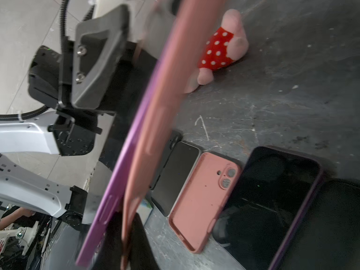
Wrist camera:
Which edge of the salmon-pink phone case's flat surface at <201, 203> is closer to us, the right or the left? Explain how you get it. Normal (right, down, forward): (-0.63, -0.42, -0.65)
Result: The right edge.
